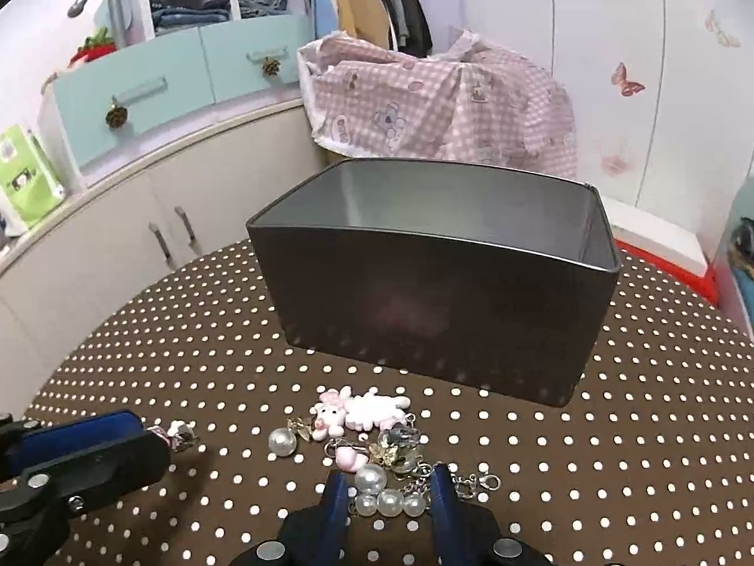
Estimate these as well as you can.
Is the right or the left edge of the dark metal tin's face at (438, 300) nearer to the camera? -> Right.
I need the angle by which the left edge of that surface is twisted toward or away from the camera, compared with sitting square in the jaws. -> 21 degrees away.
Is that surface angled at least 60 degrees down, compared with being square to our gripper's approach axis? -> No.
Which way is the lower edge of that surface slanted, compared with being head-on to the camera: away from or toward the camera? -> Away.
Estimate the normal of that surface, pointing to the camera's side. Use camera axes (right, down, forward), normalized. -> (-0.38, 0.55, -0.75)
